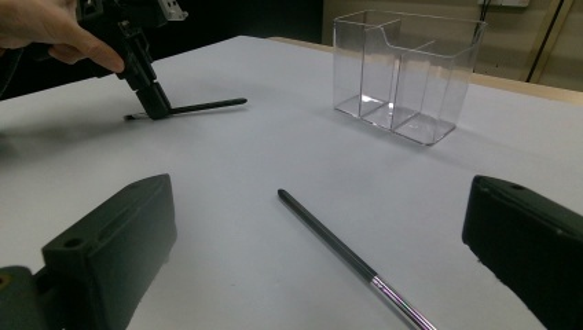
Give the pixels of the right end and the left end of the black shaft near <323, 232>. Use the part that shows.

<373, 278> and <278, 190>

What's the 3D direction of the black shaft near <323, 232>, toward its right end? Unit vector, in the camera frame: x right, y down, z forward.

x=0.57, y=0.45, z=-0.68

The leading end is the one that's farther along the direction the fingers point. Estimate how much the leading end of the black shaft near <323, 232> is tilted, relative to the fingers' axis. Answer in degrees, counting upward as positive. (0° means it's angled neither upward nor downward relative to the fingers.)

15

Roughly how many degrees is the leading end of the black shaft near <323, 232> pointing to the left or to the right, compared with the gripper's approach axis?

36 deg left

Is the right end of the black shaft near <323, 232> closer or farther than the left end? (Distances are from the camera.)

Closer

